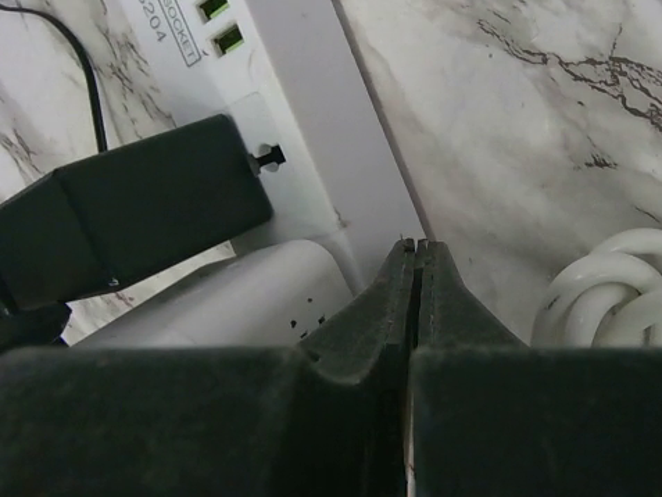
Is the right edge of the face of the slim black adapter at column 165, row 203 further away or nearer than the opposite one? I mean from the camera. further away
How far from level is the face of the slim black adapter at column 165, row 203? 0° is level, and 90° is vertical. 81°
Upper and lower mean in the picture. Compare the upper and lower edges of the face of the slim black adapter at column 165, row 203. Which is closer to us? the lower edge
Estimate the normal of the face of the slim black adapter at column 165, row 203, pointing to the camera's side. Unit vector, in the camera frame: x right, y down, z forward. x=0.59, y=-0.13, z=-0.79
